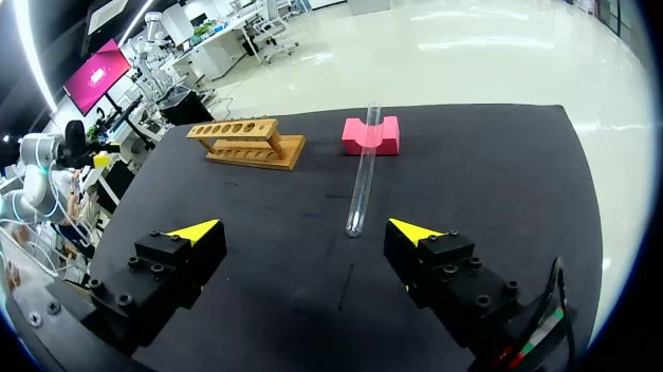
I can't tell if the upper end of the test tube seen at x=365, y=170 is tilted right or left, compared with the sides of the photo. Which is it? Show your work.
Ends: upper x=376, y=102; lower x=351, y=237
Result: right

